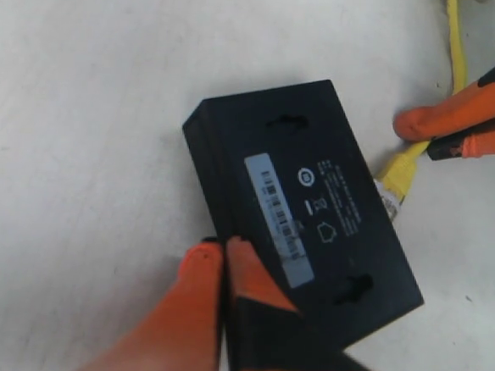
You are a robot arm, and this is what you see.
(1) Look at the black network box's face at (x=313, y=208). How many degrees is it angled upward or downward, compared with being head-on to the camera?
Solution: 14° upward
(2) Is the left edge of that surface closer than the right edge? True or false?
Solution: true
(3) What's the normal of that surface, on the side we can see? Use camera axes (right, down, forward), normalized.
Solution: (0.45, -0.24, -0.86)
